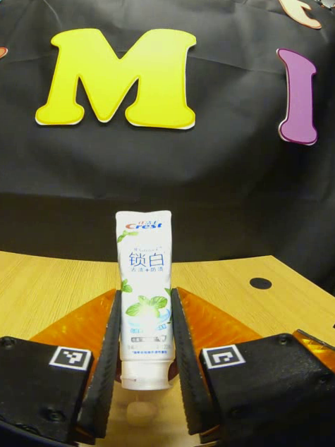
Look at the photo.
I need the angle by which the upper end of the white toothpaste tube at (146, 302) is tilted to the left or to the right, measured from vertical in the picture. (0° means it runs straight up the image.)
Left by 1 degree

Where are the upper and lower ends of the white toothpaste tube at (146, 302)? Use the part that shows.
(144, 211) and (148, 389)

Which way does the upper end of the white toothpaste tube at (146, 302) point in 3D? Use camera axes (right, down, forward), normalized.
(-0.06, -0.92, 0.38)

